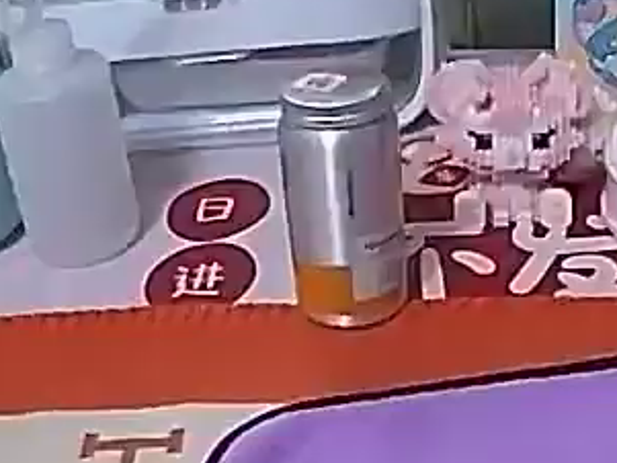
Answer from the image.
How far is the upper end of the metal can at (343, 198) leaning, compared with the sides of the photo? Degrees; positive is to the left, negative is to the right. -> 3
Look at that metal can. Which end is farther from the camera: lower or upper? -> Lower
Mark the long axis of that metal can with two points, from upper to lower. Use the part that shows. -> (335, 68) and (351, 328)
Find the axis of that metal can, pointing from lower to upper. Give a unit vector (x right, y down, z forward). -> (-0.07, -0.90, -0.43)
